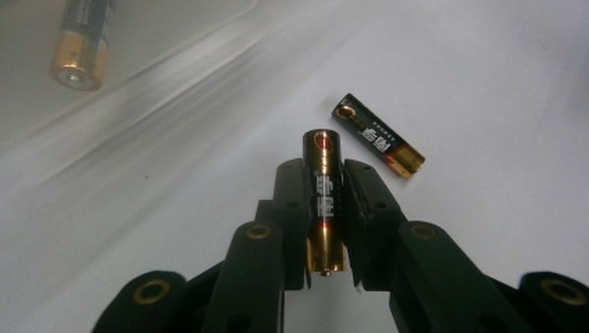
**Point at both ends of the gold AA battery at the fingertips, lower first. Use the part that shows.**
(325, 275) and (323, 129)

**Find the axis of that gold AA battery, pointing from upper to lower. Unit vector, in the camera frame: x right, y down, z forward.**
x=-0.02, y=0.93, z=-0.36

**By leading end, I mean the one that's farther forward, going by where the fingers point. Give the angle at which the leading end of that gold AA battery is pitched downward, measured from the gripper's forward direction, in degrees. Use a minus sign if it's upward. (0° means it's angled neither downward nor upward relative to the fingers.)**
-52

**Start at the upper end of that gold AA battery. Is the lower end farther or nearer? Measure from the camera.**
Nearer

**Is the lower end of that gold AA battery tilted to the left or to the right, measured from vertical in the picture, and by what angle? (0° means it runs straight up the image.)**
Right by 1°

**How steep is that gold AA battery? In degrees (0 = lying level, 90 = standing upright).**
0°

